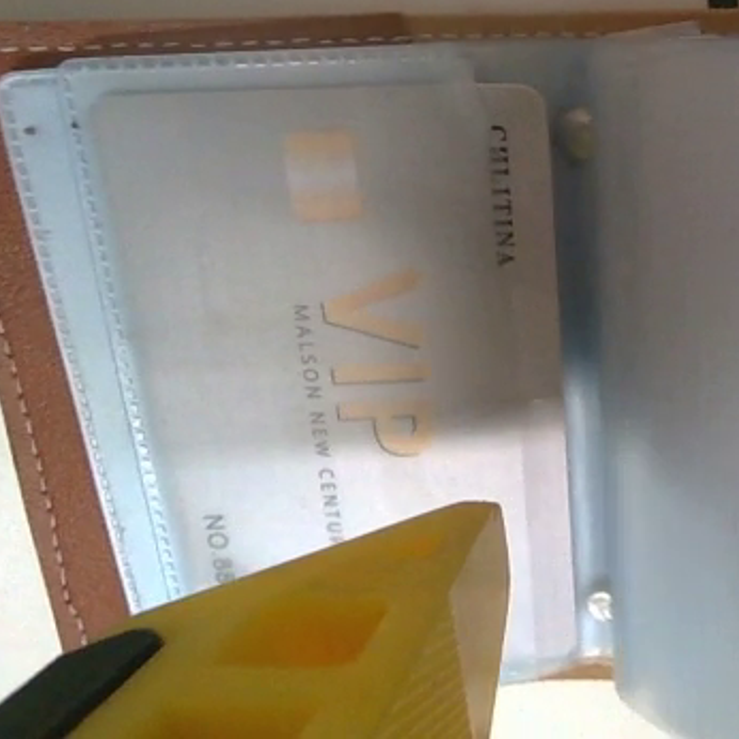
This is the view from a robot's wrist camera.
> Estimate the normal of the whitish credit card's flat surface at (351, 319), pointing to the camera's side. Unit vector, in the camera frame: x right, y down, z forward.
(-0.28, 0.43, -0.86)
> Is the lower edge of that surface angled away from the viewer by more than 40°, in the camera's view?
No
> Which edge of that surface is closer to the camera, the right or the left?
Right
